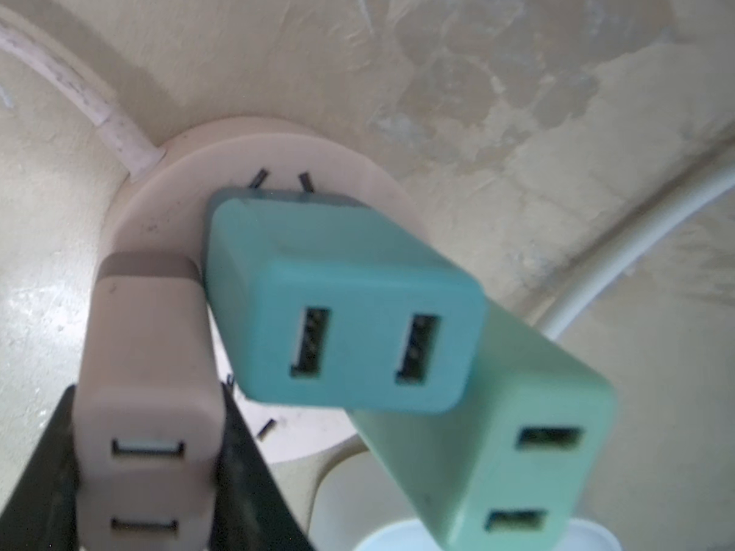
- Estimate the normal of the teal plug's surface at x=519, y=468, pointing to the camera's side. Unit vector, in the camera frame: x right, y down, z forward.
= [0.42, 0.39, -0.82]
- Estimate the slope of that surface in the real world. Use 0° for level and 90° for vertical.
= 4°
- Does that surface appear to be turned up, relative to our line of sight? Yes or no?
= no
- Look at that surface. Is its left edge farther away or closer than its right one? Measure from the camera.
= closer
